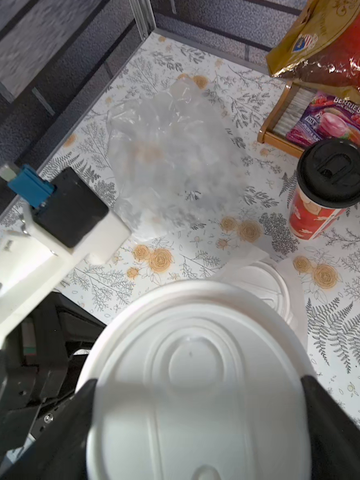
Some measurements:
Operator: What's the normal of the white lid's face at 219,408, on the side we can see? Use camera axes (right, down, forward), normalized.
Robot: (-0.09, -0.43, -0.90)
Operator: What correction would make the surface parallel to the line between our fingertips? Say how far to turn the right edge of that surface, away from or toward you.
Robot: turn it 2° away from me
